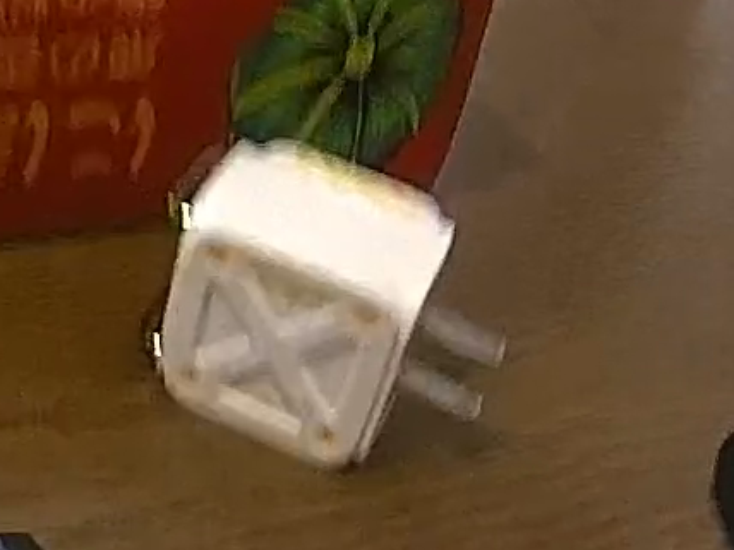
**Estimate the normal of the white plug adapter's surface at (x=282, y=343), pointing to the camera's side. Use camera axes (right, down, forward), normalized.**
x=-0.27, y=0.50, z=-0.82

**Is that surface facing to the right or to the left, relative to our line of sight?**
to the left

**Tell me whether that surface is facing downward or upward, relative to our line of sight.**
downward

